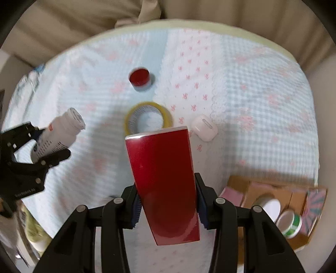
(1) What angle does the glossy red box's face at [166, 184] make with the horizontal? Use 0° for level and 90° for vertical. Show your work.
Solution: Normal (right, down, forward): (-0.03, 0.10, -0.99)
Up: (-0.14, -0.19, -0.97)
Result: 18 degrees
